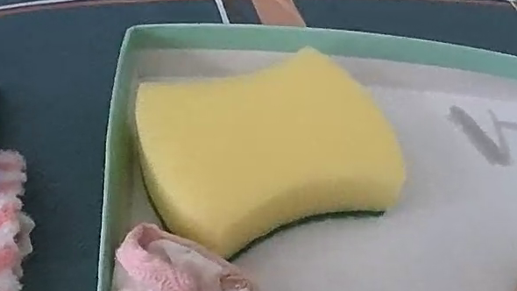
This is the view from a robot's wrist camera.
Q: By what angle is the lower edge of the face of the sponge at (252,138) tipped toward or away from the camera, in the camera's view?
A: toward by 40 deg
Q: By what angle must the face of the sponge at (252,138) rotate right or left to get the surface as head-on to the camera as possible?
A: turn it left by 11 deg
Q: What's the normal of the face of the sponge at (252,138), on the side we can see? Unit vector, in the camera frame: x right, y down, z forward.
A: x=0.16, y=-0.62, z=-0.77
